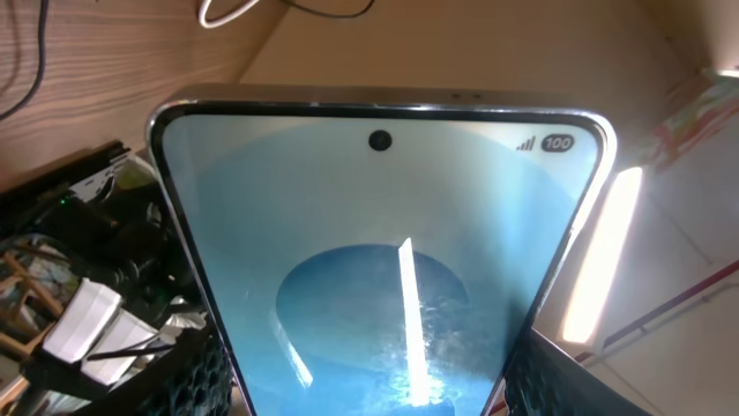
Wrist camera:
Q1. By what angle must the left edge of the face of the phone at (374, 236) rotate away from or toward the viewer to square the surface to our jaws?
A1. 0 deg.

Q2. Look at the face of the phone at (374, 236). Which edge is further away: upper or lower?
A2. The lower edge.

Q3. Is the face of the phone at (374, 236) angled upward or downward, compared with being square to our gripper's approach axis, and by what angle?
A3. 7 deg downward.

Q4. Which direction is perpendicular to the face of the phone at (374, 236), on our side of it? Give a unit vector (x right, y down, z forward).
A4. [-0.01, 0.55, -0.83]

